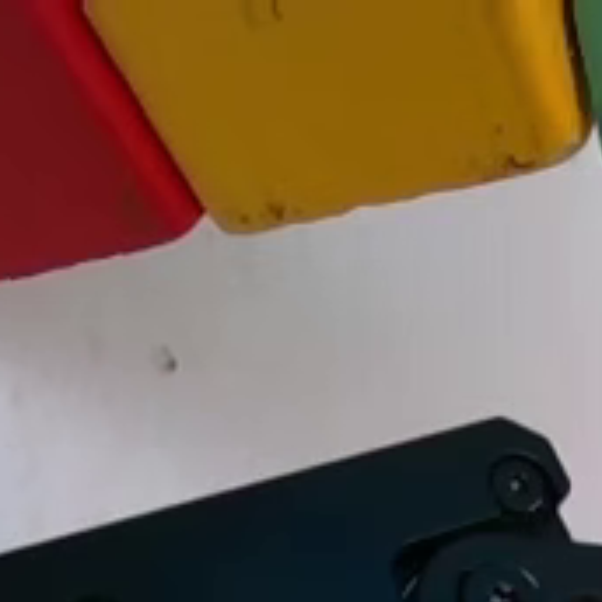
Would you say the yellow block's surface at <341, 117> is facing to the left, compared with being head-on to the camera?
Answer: yes
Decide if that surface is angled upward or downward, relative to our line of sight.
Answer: downward
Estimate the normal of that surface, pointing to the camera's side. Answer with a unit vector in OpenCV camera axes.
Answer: [-0.28, 0.65, -0.70]
